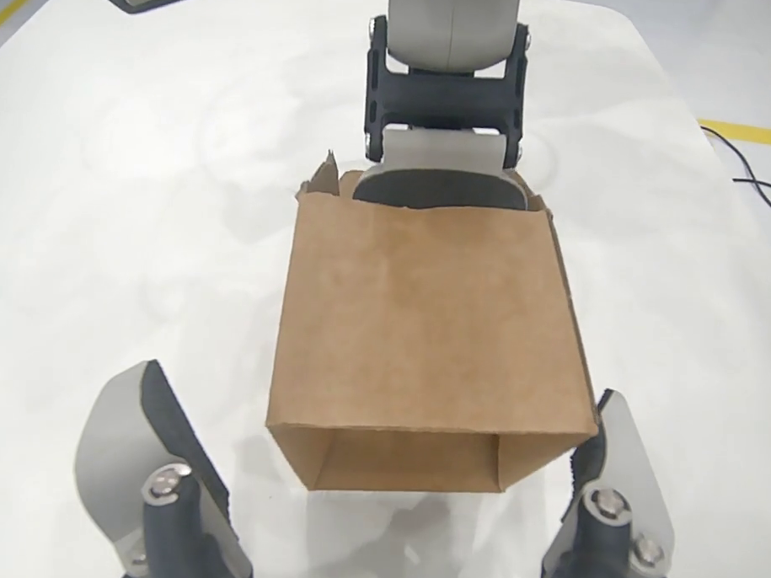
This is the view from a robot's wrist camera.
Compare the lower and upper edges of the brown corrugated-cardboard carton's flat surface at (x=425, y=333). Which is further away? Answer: The upper edge
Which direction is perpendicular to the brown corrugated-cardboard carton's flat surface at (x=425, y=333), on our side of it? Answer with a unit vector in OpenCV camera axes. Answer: (0.03, -0.63, -0.78)
